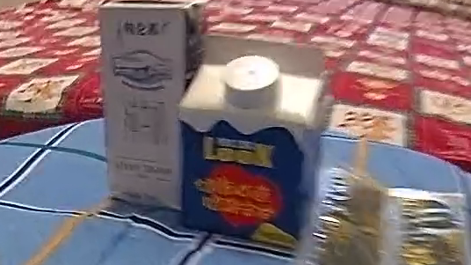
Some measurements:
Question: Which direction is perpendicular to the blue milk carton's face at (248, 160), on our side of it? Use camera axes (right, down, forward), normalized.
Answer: [-0.28, 0.30, -0.91]

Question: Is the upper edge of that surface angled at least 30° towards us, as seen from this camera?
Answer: No

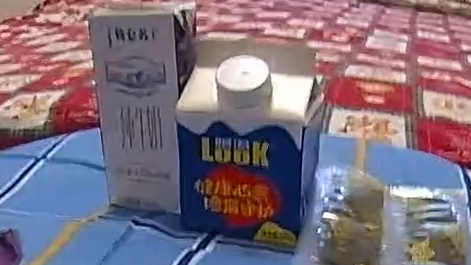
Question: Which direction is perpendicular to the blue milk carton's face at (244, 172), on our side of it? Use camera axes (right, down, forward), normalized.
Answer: [-0.27, 0.26, -0.93]

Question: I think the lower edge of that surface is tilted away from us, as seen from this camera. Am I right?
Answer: Yes

